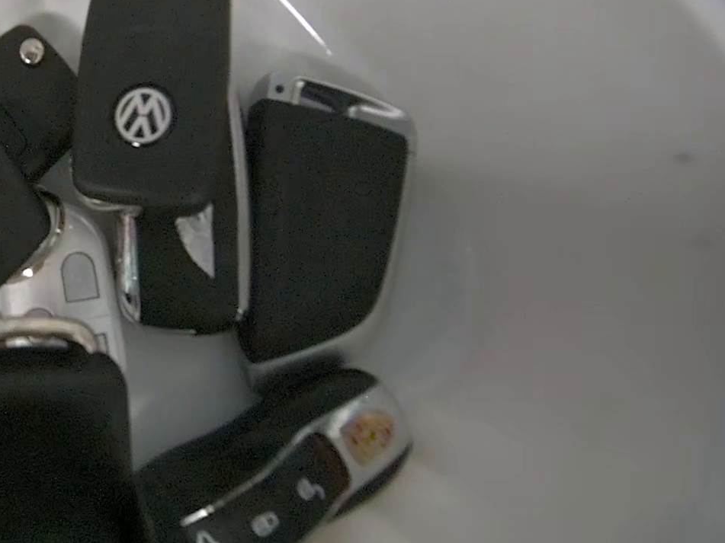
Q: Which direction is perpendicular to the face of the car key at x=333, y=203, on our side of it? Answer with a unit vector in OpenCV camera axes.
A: [0.56, -0.01, -0.83]
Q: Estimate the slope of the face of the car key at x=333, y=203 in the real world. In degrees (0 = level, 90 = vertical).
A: 2°
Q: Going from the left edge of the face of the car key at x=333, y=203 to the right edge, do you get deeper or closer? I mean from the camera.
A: Deeper
